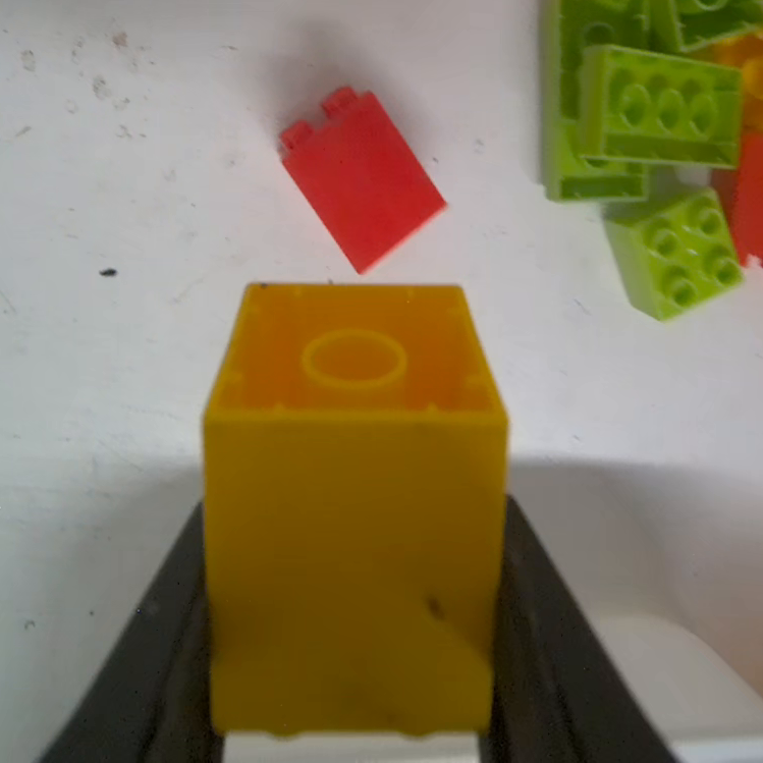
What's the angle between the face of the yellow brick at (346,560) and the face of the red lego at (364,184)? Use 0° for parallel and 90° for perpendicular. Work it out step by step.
Normal (right, down, forward): (0.05, 0.47, -0.88)
Other normal: (0.17, 0.33, -0.93)
Result: 11 deg
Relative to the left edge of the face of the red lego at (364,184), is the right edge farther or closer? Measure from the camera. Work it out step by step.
Normal (right, down, forward): (0.17, 0.33, -0.93)
Result: farther
